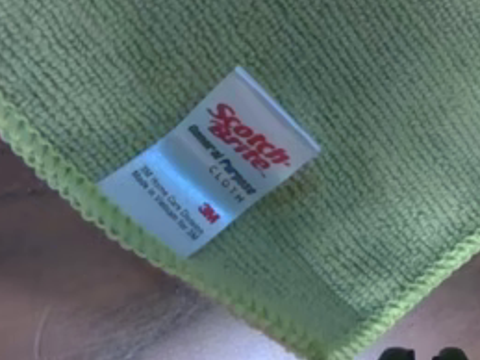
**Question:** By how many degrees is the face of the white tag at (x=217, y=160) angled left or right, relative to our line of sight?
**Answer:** 4° left

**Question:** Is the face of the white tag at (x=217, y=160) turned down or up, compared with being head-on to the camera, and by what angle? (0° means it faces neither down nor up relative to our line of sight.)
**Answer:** 8° down

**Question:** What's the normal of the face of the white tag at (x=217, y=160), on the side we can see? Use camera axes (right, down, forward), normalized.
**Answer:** x=-0.03, y=0.17, z=-0.99

